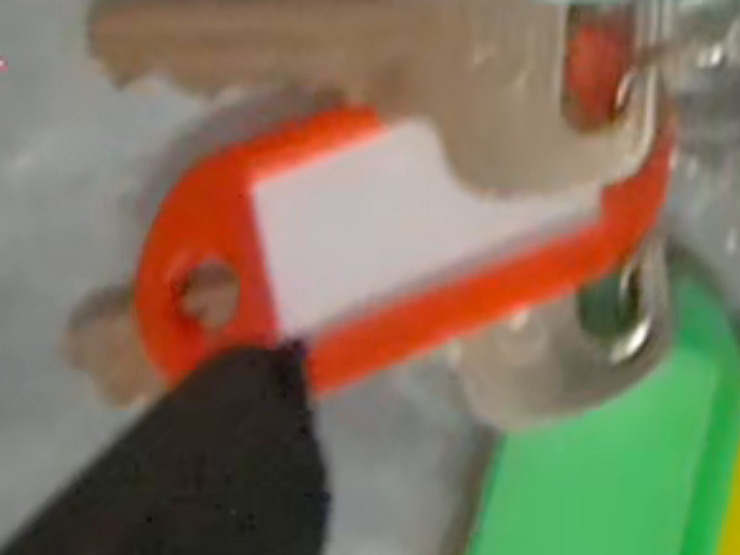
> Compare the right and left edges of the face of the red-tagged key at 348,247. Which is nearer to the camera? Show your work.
Normal (right, down, forward): [-0.28, 0.25, -0.93]
Result: right
